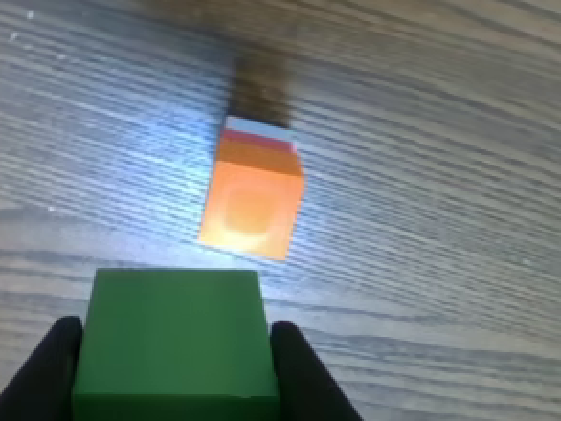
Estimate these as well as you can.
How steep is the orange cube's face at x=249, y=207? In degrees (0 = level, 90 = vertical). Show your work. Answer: Normal (right, down, forward): [0.03, 0.33, -0.94]
Up: [0.07, 0.34, -0.94]
Result: 2 degrees
